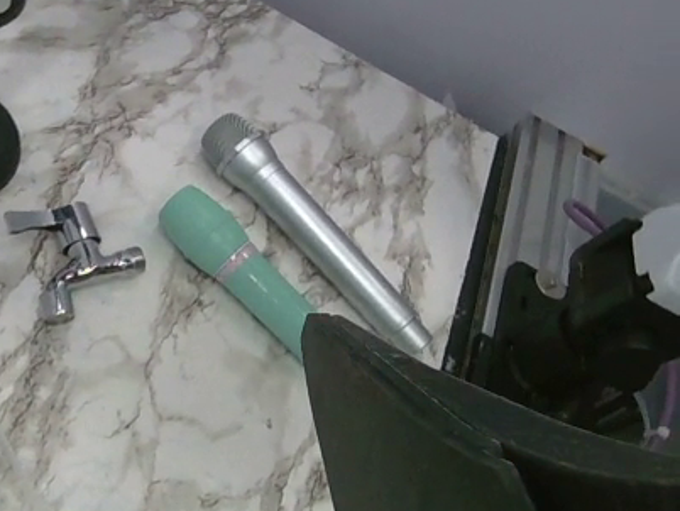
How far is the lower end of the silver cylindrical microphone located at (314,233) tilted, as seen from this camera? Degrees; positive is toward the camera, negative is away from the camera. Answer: 0
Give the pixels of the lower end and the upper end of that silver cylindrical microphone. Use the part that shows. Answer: (421,350) and (213,123)
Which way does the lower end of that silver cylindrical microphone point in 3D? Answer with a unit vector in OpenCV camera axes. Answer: [0.66, 0.75, 0.04]
